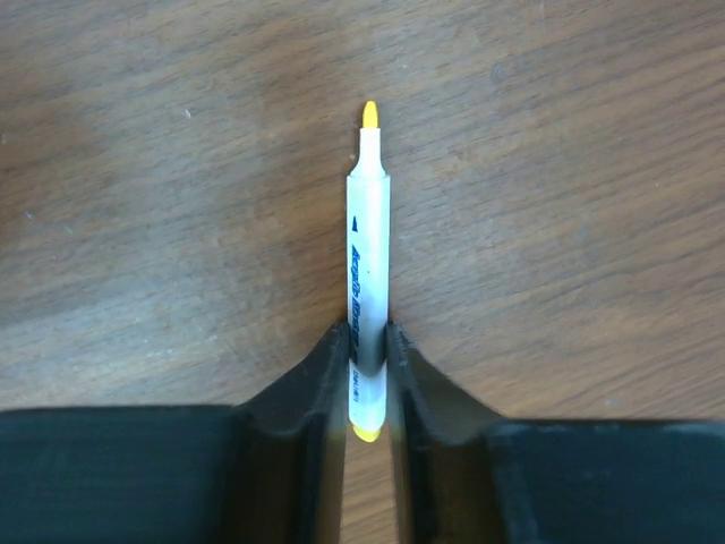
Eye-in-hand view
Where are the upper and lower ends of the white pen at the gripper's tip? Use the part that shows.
[367, 101] and [368, 441]
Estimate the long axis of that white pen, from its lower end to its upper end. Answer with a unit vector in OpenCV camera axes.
x=-0.01, y=-0.95, z=-0.32
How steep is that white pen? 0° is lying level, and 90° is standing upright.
3°
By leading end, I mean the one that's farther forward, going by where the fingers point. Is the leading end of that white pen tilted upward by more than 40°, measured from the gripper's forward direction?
Yes
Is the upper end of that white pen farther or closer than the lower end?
Closer
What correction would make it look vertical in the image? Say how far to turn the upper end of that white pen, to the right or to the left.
0°
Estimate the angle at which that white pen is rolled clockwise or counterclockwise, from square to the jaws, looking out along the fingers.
0°
